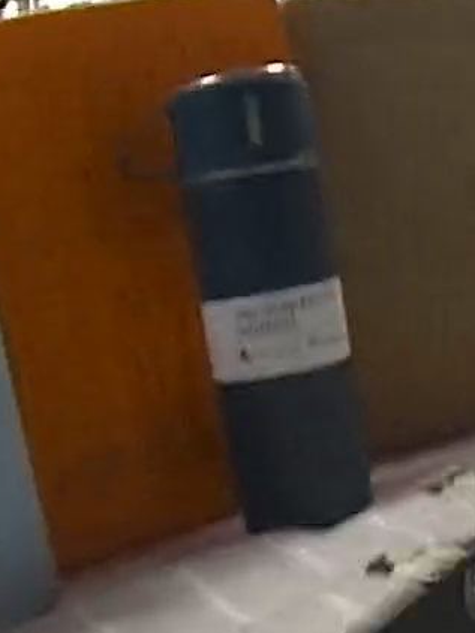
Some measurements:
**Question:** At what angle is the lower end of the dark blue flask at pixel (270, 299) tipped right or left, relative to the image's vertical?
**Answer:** 9 degrees right

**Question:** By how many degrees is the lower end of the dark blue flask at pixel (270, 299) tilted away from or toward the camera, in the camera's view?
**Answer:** 3 degrees away from the camera

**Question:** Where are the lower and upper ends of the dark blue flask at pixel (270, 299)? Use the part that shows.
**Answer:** (309, 529) and (234, 71)

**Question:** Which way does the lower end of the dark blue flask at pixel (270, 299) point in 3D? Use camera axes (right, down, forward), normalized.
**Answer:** (0.18, 0.98, 0.05)

